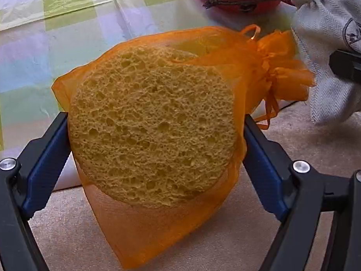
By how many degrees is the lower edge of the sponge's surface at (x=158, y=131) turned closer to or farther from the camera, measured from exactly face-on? 0 degrees
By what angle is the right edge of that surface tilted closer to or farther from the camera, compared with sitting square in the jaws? 0 degrees
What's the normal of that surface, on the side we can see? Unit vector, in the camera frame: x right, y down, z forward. x=0.12, y=0.01, z=-0.99
